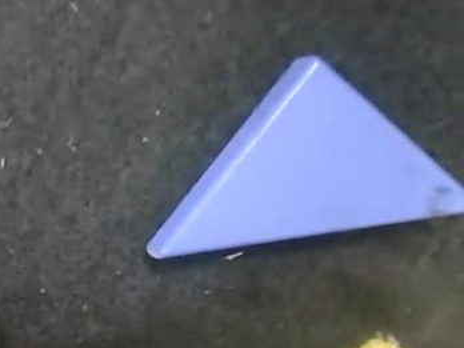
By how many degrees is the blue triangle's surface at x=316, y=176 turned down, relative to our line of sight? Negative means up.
9

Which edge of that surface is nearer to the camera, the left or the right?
Left.

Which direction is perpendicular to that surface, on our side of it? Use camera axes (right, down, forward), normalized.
(0.39, 0.13, -0.91)

